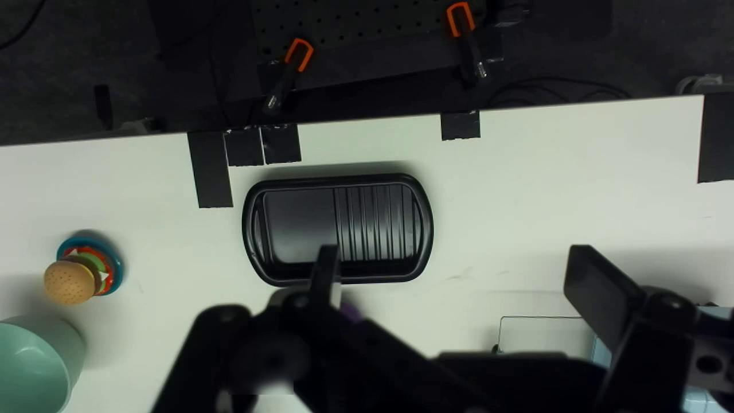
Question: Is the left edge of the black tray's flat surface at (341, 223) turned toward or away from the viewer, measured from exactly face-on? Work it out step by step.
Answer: Normal (right, down, forward): [-0.09, 0.30, -0.95]
Result: Away.

